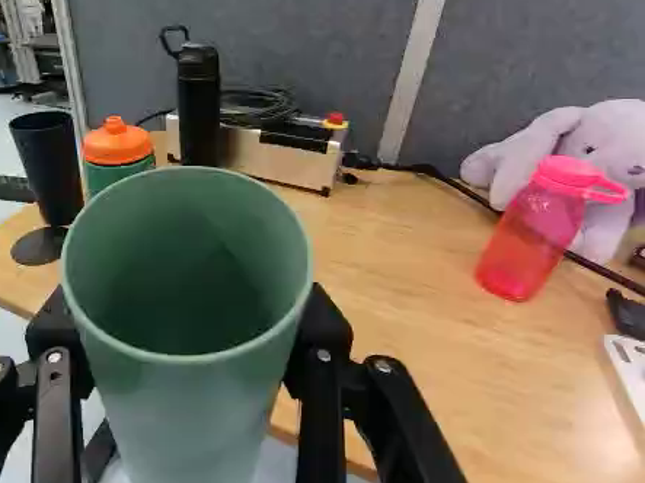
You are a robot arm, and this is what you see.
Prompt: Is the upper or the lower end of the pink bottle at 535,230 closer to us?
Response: Upper

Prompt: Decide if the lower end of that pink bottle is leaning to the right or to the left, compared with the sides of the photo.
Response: Left

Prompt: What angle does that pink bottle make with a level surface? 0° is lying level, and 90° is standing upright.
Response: 87°

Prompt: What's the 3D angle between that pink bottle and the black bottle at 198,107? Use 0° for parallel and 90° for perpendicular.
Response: 5°

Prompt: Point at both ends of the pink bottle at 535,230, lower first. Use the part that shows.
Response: 496,296 and 576,158

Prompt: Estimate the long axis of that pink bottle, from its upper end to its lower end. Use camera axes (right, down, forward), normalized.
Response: [-0.21, 0.81, 0.54]

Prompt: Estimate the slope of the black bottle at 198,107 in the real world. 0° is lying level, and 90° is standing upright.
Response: 86°

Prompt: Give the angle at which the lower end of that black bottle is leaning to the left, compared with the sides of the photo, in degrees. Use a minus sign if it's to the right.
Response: -3

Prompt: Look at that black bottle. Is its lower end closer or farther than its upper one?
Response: Farther

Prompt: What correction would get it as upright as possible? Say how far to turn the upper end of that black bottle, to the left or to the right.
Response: Turn it 3° right

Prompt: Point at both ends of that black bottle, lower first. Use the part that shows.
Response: 201,167 and 194,40

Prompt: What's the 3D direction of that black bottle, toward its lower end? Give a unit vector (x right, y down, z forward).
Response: [-0.13, 0.82, 0.56]

